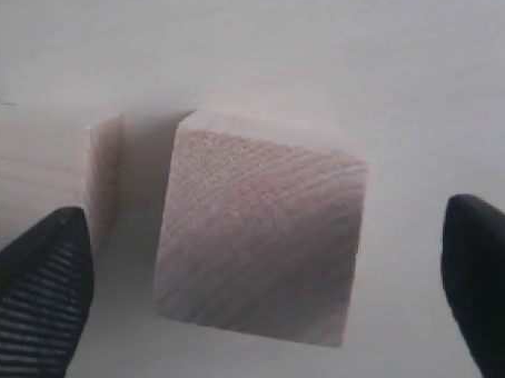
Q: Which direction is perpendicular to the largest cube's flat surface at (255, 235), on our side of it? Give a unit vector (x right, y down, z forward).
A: [0.01, 0.19, -0.98]
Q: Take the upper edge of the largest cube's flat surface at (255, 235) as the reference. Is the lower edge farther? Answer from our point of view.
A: yes
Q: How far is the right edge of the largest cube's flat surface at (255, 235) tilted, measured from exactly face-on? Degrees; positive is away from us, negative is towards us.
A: 1
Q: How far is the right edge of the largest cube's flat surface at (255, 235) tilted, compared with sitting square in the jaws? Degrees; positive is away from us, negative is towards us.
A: 0
